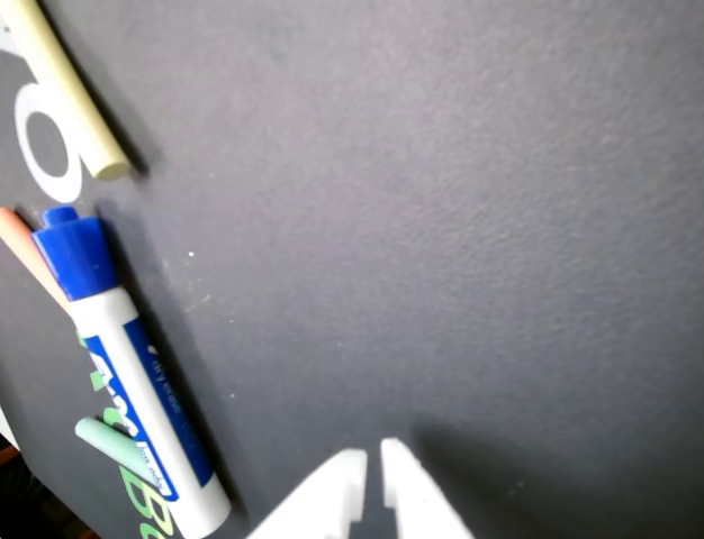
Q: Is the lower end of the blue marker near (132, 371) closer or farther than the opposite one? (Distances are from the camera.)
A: farther
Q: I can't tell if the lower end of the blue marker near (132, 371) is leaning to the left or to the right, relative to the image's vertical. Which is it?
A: right
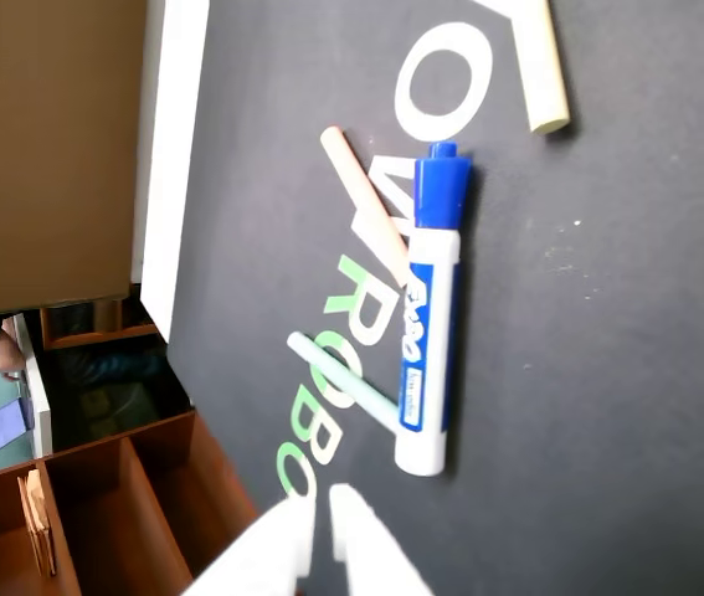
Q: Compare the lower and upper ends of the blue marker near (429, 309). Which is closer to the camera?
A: upper
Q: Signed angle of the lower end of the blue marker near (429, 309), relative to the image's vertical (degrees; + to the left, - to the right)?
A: 5
